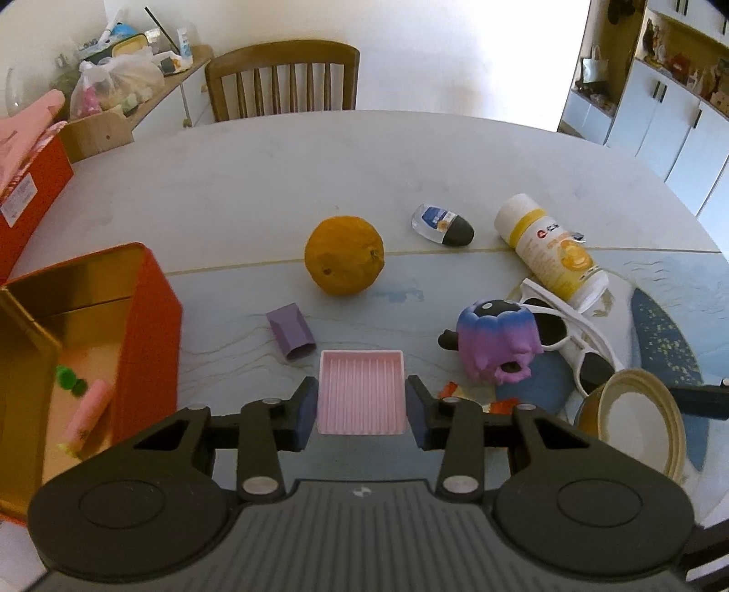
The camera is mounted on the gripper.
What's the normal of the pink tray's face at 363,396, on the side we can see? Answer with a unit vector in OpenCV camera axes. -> (-0.04, -0.61, -0.79)
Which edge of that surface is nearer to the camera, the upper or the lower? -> the lower edge
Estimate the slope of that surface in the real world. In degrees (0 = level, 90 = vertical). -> 4°
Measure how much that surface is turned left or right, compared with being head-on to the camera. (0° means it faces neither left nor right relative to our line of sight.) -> left by 3°
